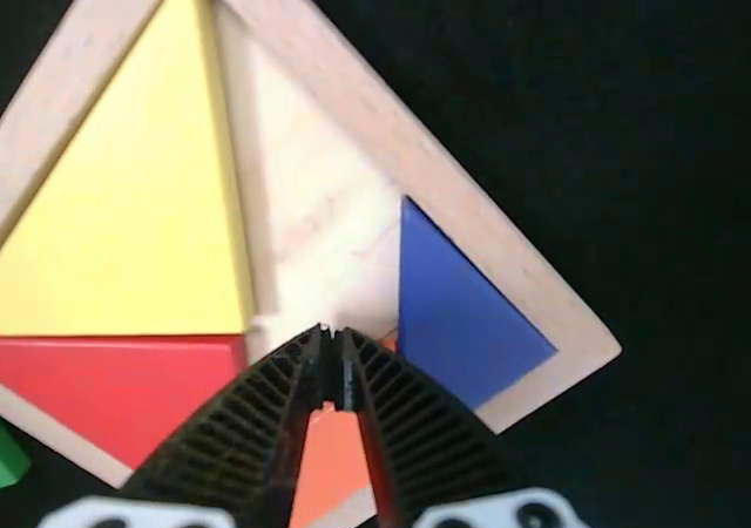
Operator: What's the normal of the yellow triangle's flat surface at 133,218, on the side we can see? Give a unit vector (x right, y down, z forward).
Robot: (-0.04, 0.40, -0.92)
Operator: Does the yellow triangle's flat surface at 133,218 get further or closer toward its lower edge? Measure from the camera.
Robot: Further.
